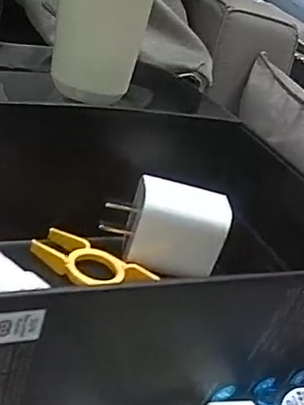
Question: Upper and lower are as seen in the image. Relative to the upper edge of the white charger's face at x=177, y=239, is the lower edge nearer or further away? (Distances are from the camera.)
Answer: Further away.

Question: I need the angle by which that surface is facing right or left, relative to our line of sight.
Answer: 9° right.

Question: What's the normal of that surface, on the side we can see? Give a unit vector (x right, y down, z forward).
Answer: x=0.10, y=0.50, z=-0.86

